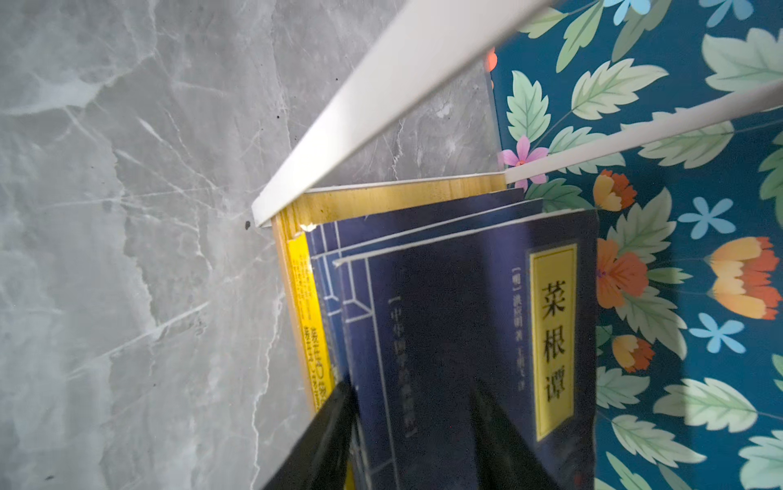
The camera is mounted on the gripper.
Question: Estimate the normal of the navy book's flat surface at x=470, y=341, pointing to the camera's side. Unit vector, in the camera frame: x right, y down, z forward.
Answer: [0.42, 0.11, -0.90]

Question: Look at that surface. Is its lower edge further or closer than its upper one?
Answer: further

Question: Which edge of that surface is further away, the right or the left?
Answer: right

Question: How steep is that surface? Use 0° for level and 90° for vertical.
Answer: 13 deg

